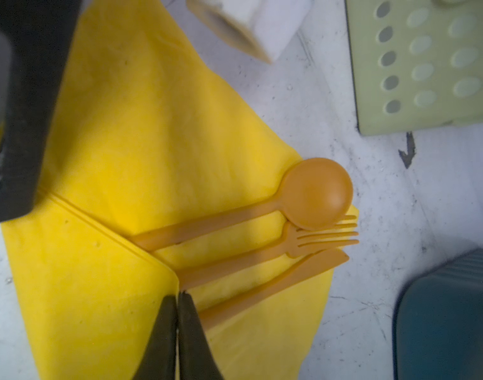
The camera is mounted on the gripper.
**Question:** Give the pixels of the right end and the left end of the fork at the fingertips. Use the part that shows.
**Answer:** <357, 226> and <177, 280>

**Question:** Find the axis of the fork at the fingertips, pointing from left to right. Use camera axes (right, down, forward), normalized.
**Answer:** x=0.79, y=-0.13, z=0.60

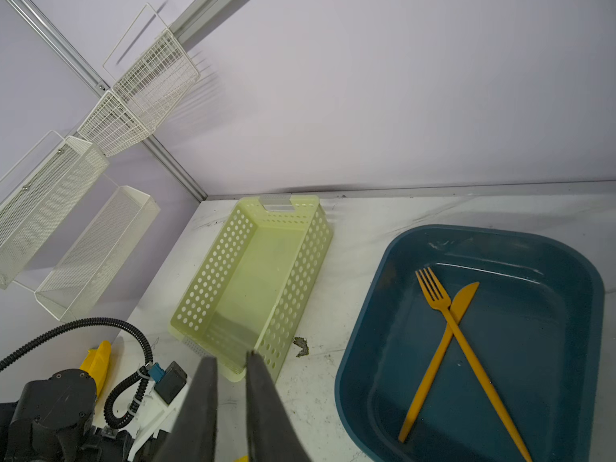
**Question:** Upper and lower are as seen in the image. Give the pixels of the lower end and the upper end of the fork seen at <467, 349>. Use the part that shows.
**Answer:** <530, 461> and <422, 269>

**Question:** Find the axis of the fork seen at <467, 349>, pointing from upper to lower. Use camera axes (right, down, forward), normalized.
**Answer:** x=0.16, y=0.71, z=-0.68

